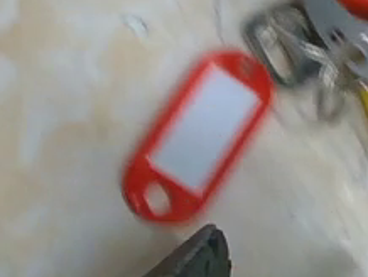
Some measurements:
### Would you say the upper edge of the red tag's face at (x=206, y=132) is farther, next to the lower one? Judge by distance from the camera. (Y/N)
Y

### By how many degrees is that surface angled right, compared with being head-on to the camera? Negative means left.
8

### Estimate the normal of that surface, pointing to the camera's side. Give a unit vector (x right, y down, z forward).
x=0.10, y=-0.19, z=-0.98

